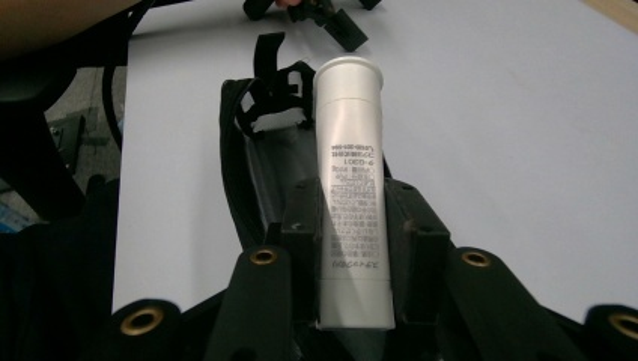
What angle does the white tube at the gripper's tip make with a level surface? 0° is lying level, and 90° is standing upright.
11 deg
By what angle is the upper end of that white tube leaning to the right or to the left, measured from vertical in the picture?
3 deg left
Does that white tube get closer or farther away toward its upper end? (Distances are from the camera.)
Farther away
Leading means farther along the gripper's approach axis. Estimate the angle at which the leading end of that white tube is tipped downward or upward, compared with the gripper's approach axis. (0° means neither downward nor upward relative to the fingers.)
48 deg up
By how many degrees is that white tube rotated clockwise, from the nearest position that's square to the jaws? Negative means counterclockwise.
-1
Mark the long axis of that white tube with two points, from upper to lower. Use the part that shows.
x=347, y=57 and x=363, y=328
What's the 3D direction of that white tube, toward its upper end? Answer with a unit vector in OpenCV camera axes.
[-0.01, -0.91, 0.41]
